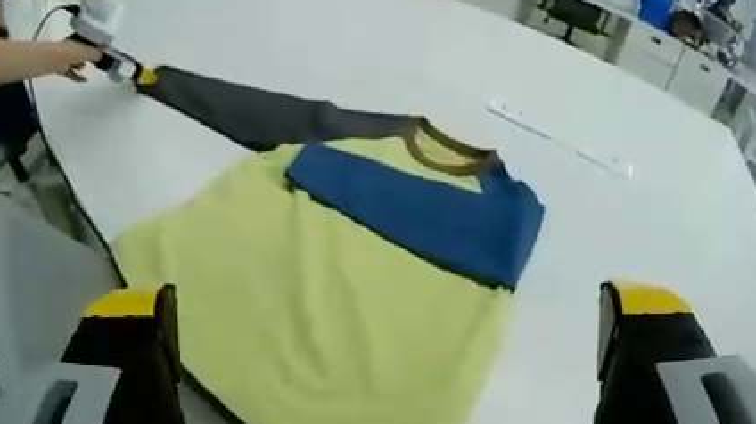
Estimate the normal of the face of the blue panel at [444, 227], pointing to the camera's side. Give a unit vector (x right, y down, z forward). [0.11, -0.67, -0.74]
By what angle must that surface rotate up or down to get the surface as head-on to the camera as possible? turn it down by 41°
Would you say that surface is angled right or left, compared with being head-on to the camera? right
